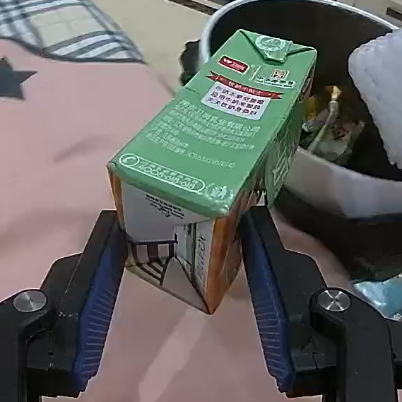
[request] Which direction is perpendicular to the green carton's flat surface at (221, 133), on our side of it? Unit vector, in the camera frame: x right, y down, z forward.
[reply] x=0.05, y=-0.64, z=-0.77
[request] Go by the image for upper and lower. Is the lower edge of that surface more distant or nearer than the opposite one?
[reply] Nearer.
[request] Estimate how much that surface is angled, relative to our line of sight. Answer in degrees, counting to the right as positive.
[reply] 7
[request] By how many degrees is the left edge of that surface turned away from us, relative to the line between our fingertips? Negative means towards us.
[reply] 0
